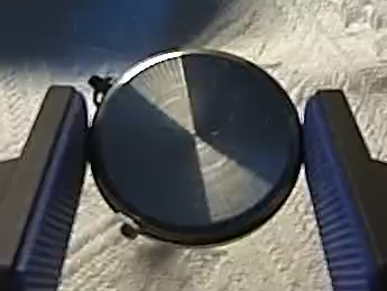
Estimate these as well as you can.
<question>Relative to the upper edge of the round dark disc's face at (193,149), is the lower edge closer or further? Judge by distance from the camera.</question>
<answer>Closer</answer>
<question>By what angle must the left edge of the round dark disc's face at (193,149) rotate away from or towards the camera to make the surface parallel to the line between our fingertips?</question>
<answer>Turn it towards the camera by 2°</answer>
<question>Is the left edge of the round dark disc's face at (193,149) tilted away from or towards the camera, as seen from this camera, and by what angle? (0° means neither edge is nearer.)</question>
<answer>Away by 2°</answer>
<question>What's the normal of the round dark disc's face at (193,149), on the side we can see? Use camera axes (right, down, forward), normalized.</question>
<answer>(-0.03, -0.42, -0.91)</answer>
